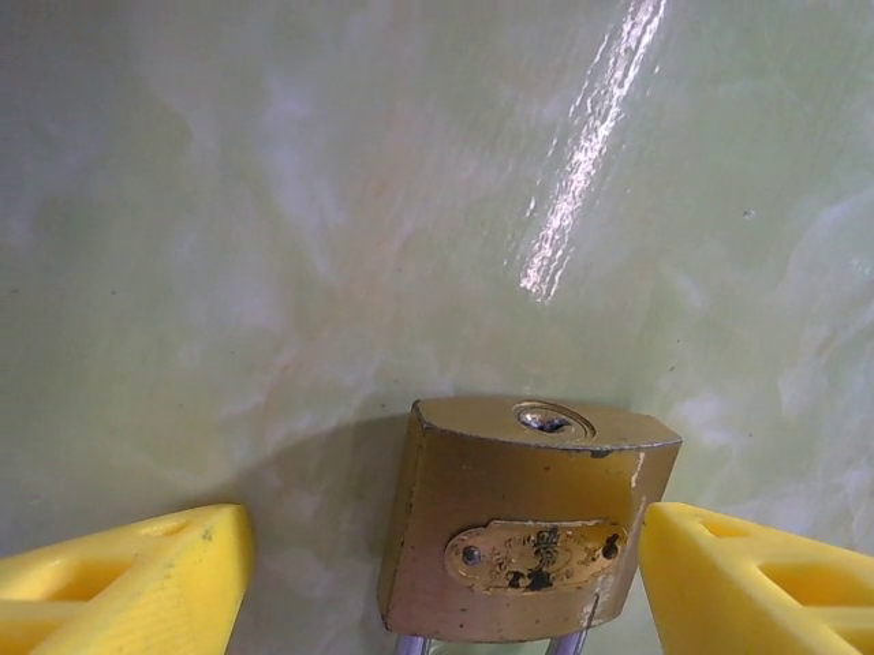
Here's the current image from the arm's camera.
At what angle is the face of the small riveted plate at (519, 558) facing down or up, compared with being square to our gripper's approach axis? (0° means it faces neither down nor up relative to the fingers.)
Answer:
Up by 11 degrees
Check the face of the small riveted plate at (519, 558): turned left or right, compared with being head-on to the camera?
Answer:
Right
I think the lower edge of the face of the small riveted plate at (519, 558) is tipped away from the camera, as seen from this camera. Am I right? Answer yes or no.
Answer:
Yes
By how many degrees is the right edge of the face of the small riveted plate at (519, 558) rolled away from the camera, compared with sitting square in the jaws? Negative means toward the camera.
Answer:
12
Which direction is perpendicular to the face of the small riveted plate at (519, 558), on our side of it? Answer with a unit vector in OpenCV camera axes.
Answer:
x=0.18, y=0.30, z=-0.94
